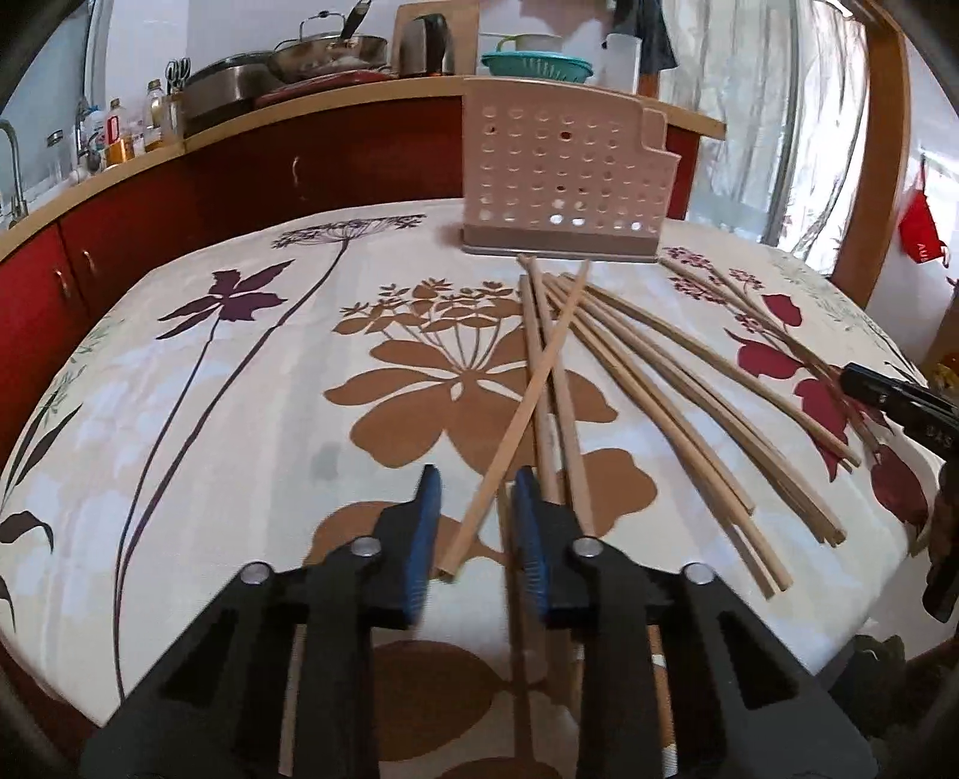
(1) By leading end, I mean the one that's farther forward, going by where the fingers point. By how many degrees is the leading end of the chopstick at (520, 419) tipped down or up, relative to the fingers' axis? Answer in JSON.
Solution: {"direction": "up", "degrees": 29}
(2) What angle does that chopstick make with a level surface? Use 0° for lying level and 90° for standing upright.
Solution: 1°
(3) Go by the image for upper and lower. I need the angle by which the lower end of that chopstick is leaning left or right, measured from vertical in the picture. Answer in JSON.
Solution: {"direction": "left", "degrees": 25}
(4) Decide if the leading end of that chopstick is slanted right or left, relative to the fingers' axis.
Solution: Right
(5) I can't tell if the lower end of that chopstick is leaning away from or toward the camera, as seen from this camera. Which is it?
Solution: Toward
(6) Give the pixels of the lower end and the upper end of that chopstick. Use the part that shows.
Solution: (444, 573) and (590, 261)
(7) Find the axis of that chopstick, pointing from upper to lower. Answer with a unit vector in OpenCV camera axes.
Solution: [-0.39, 0.64, -0.66]
